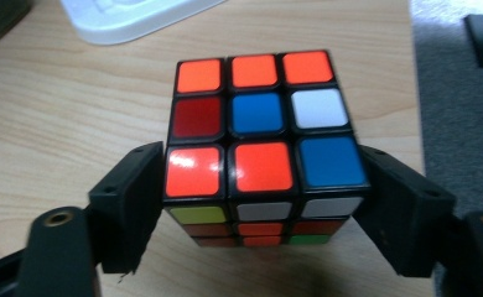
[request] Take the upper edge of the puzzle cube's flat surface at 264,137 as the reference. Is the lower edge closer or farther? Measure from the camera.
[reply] Closer.
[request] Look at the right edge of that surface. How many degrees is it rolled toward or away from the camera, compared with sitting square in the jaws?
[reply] 5° toward the camera.
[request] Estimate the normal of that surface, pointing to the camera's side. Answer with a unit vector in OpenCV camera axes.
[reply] (-0.04, -0.46, -0.89)
